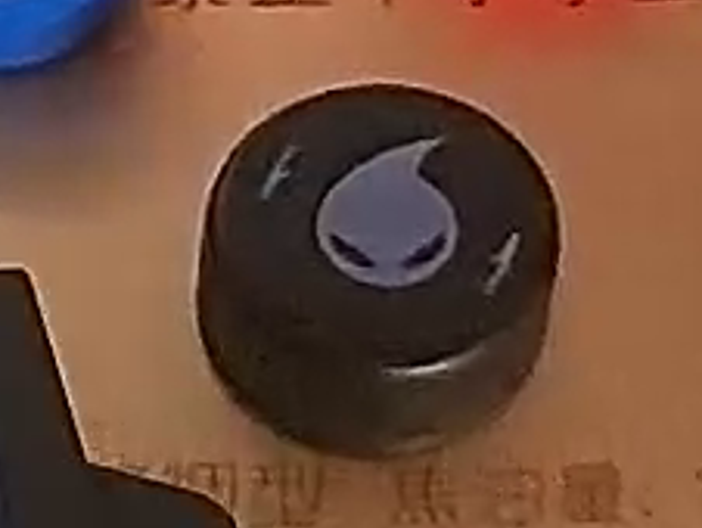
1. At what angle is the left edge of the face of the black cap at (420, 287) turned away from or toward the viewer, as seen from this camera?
3 deg toward.
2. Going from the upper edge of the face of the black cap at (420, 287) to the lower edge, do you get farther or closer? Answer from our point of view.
Closer.
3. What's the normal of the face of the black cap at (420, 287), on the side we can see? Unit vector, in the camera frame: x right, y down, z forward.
[0.02, -0.53, -0.85]
